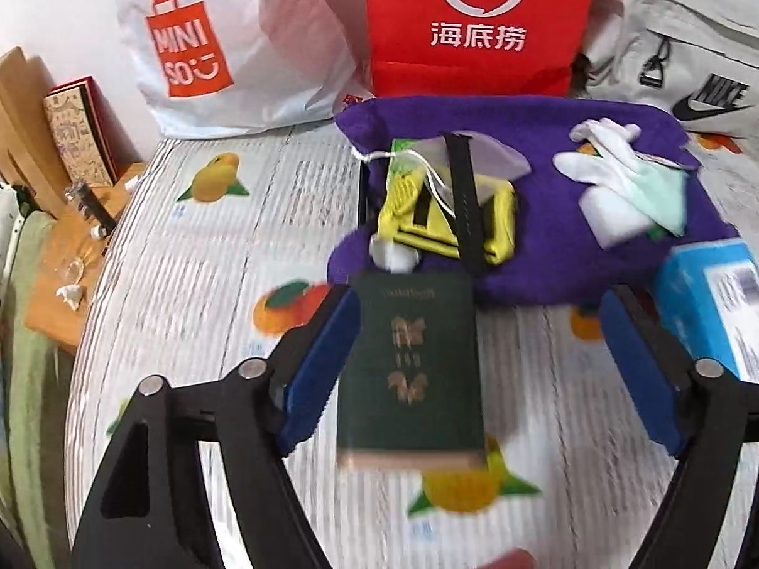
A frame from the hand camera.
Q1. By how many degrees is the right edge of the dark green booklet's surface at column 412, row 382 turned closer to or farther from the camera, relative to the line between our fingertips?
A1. Farther from the camera by 6°.

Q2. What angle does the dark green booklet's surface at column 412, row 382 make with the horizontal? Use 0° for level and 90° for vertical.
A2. 1°.

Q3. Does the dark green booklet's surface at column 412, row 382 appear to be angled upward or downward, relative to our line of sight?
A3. Upward.

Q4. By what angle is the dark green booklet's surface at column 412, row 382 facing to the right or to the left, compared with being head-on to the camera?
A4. To the left by 2°.

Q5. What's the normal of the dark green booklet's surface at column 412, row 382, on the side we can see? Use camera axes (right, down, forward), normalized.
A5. x=-0.10, y=-0.43, z=-0.90

